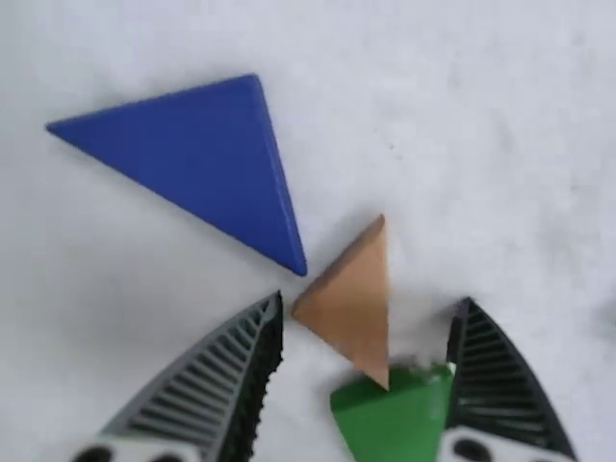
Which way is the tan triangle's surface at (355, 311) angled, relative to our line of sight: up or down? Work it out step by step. Normal (right, down, forward): [0.00, 0.34, -0.94]
Result: Down
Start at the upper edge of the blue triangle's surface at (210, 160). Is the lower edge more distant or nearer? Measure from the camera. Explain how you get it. Normal (right, down, forward): [-0.01, 0.37, -0.93]
Result: More distant
